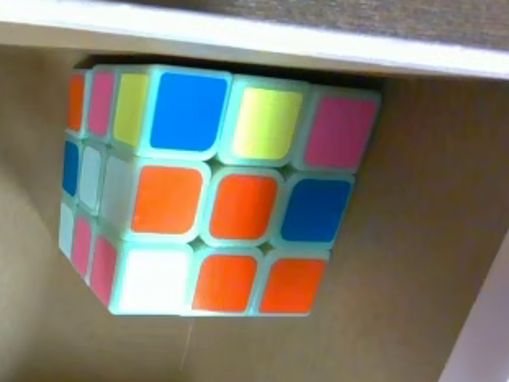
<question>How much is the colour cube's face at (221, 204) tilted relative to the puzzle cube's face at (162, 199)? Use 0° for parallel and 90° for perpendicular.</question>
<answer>1 degree</answer>
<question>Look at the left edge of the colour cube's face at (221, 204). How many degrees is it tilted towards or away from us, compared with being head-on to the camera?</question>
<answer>29 degrees towards</answer>
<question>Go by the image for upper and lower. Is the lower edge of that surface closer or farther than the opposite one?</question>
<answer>Farther</answer>
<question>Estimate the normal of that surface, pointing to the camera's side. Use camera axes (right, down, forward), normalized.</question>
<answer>(0.51, 0.25, -0.82)</answer>
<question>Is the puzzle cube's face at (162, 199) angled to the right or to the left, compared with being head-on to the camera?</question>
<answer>Right</answer>
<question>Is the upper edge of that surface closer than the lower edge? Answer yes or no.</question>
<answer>Yes</answer>
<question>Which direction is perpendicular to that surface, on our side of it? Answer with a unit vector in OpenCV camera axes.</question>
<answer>(0.51, 0.24, -0.82)</answer>
